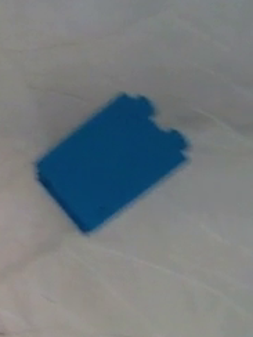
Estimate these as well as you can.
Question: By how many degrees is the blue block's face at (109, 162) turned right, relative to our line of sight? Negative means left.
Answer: 5

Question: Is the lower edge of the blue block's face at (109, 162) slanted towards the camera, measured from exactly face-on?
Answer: yes

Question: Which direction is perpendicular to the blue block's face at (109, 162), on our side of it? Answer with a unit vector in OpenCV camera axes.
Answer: [0.12, -0.17, -0.98]

